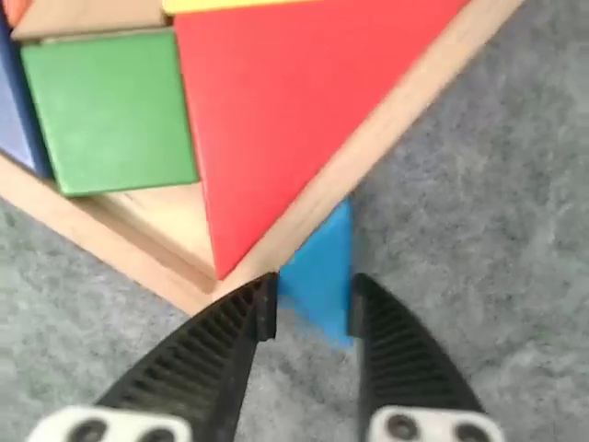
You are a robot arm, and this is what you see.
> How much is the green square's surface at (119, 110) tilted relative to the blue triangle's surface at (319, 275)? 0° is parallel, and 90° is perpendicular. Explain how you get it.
Normal (right, down, forward): (-0.01, 0.32, -0.95)
Other normal: (-0.01, 0.33, -0.94)
Result: 1°.
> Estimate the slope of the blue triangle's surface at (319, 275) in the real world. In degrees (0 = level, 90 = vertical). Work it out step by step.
Normal (right, down, forward): (-0.01, 0.33, -0.94)
Up: (0.00, 0.29, -0.96)
Result: 3°.
